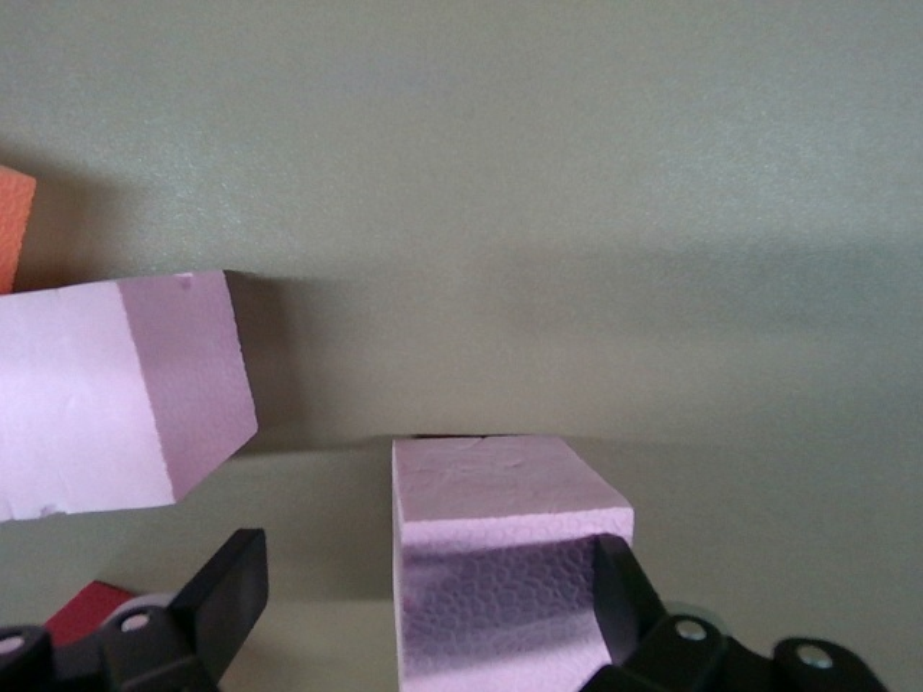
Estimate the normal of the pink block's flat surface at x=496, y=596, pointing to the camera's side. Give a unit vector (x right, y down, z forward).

(0.14, 0.14, -0.98)

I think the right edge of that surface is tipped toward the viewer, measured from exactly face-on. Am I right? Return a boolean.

False

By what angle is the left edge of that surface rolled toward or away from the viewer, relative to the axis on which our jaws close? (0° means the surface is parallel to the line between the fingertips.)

Toward by 8°.

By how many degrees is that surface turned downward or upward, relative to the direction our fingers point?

Down by 4°.

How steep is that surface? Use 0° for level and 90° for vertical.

9°.

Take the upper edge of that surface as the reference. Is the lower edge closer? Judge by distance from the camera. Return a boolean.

False

